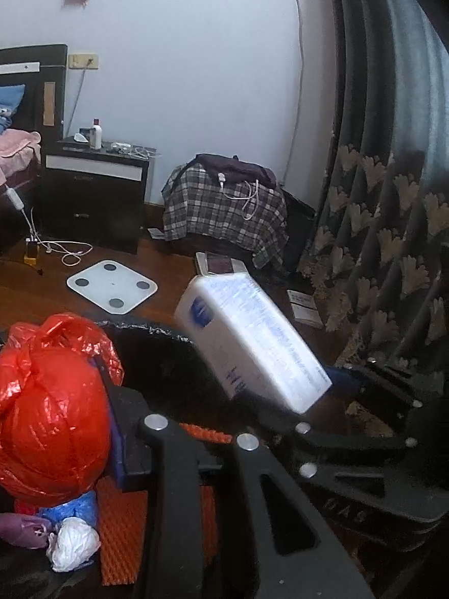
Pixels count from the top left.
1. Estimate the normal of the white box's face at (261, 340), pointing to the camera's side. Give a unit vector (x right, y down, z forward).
x=0.49, y=-0.70, z=-0.52
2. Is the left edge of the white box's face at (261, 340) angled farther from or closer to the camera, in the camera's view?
Closer to the camera
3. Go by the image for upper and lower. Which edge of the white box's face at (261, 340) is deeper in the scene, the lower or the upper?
The upper edge
